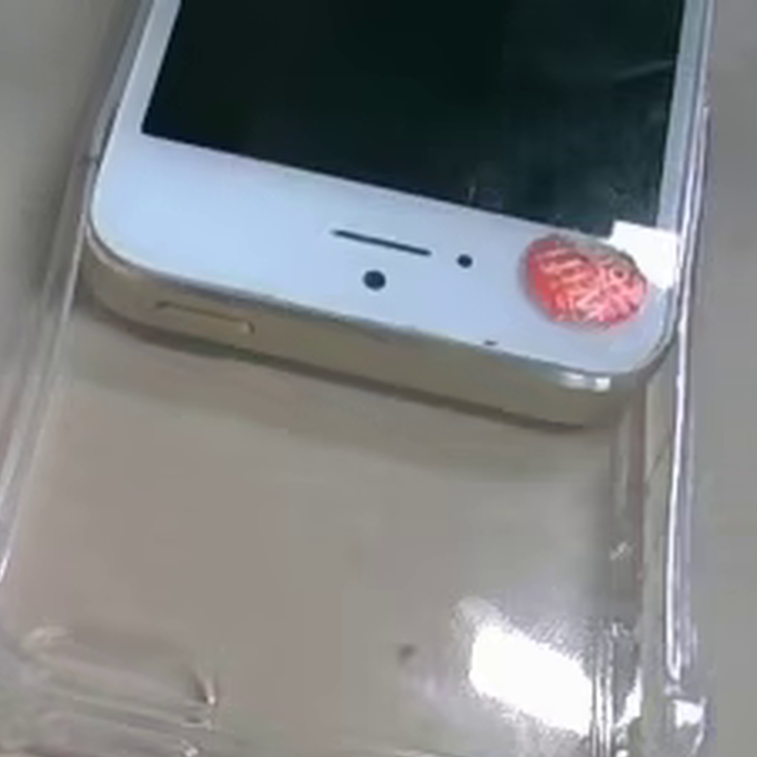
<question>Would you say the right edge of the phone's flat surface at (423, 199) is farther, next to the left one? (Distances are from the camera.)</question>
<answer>Yes</answer>
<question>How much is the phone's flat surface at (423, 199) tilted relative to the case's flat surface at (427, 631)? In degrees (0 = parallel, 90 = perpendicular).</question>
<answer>1°</answer>
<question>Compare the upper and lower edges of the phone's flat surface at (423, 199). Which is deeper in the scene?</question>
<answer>The upper edge</answer>
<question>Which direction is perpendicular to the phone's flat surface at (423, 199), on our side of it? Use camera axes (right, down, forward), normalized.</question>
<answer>(0.23, -0.64, -0.74)</answer>
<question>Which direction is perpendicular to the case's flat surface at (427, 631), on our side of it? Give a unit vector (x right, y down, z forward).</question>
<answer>(0.22, -0.64, -0.73)</answer>
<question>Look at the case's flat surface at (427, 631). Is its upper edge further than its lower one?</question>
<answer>Yes</answer>
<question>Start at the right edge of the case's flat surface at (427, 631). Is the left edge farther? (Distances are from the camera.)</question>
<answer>No</answer>
